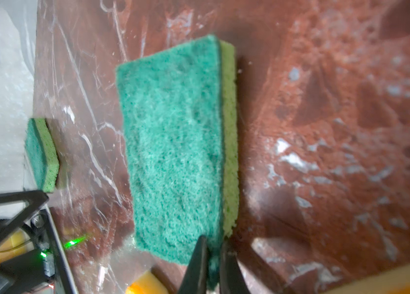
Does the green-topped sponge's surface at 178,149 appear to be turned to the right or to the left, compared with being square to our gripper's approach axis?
left

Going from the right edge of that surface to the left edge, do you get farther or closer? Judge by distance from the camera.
farther

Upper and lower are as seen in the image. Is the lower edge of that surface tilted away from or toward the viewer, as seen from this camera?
away

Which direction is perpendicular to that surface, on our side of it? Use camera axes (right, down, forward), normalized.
x=-0.51, y=0.10, z=-0.86

